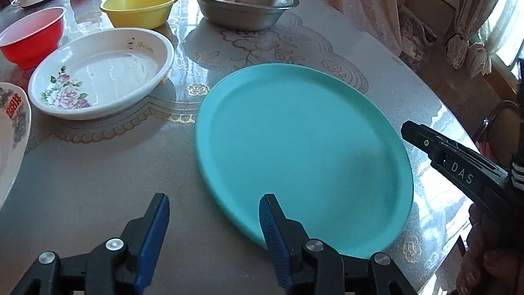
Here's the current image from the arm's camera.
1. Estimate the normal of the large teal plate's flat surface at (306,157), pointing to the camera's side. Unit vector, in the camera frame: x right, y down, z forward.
[0.22, -0.59, -0.78]
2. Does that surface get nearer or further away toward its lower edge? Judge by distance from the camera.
nearer
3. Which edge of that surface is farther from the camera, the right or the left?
right
